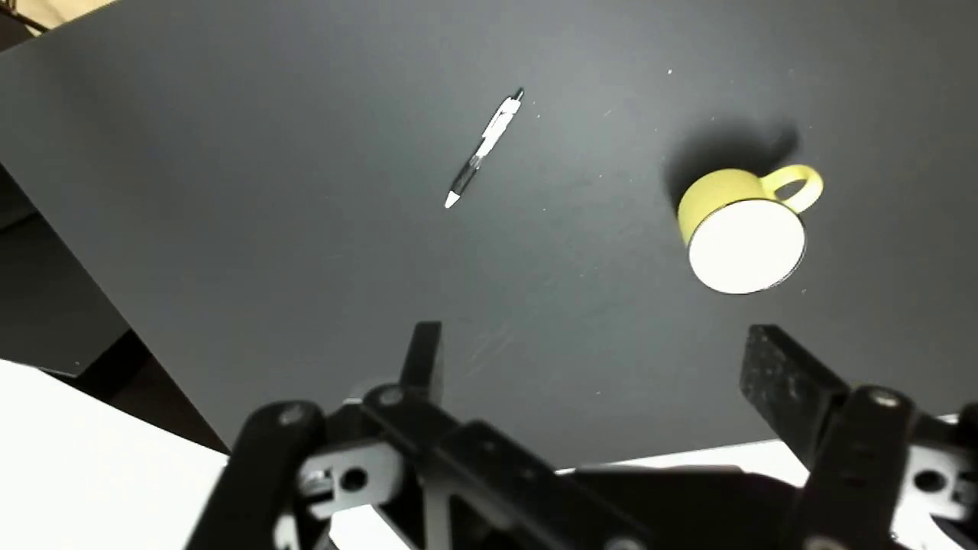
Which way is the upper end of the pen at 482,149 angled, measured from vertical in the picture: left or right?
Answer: right
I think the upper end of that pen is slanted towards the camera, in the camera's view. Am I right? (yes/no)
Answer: yes
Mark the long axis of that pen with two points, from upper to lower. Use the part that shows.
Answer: 521,88 and 445,207
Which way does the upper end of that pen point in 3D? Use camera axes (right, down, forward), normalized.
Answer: [0.52, -0.70, -0.48]
